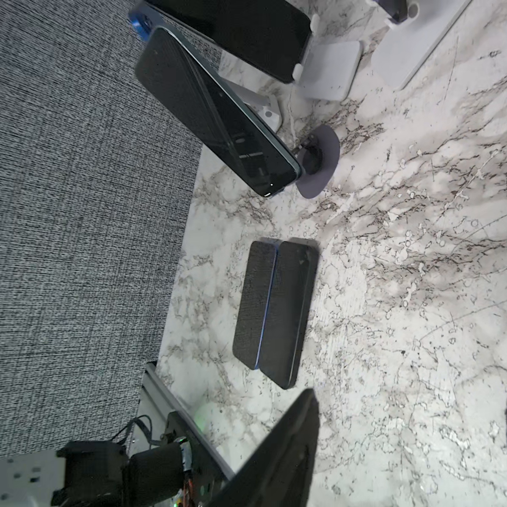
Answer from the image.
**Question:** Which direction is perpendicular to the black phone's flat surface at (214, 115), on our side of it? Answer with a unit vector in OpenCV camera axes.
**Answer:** x=-0.45, y=0.75, z=-0.49

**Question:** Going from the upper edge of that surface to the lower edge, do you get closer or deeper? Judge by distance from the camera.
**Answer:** deeper

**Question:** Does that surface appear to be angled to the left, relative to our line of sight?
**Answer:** yes

